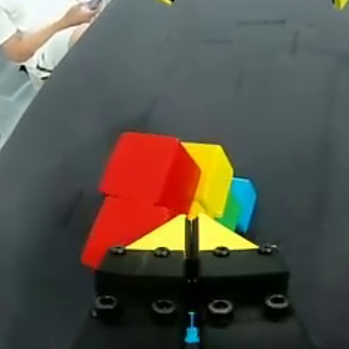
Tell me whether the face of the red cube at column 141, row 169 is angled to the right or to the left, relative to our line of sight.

To the left

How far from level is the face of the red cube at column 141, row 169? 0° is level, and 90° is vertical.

3 deg

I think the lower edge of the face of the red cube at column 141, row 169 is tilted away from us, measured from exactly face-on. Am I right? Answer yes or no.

No

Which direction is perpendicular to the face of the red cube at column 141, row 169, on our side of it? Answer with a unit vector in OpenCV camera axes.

(-0.39, -0.40, -0.83)

